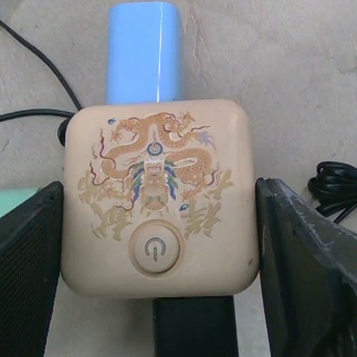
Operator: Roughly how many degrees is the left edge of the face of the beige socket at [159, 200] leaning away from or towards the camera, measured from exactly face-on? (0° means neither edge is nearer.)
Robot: 7° away
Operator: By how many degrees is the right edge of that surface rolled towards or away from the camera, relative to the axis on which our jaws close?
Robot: 4° towards
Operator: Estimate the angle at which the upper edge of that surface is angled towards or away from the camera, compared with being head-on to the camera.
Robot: 7° away
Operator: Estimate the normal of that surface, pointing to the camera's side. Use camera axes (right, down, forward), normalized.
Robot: (-0.09, -0.16, -0.98)
